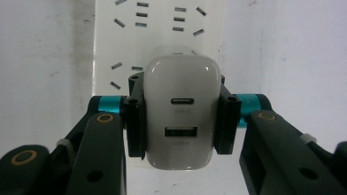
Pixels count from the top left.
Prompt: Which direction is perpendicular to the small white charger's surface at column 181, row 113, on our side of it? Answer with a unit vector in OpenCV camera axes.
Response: [0.06, 0.30, -0.95]

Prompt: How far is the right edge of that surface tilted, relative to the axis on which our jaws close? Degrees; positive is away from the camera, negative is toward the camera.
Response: -1

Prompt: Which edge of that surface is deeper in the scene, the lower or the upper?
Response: lower

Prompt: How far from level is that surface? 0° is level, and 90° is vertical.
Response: 7°

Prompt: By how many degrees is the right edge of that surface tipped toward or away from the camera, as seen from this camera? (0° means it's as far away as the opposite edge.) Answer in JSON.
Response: {"direction": "away", "degrees": 6}

